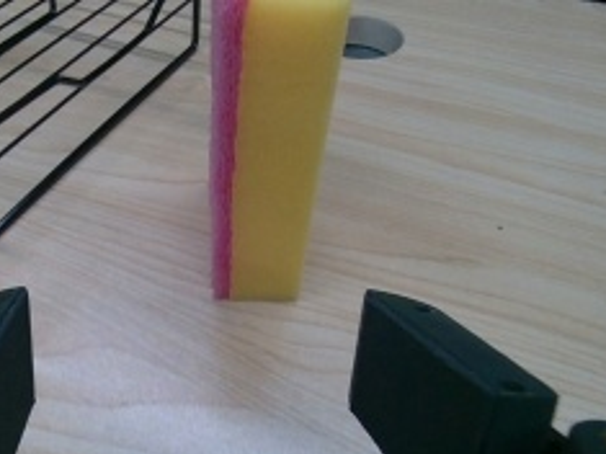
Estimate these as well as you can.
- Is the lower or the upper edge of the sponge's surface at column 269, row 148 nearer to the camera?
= the upper edge
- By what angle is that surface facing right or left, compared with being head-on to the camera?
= 3 deg right
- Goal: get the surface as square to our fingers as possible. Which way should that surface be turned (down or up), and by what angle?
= turn it 35 deg up
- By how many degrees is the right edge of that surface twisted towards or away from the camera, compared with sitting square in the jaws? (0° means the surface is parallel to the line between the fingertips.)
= 6 deg towards the camera
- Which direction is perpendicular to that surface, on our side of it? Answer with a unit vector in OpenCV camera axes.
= (0.07, 0.70, -0.71)
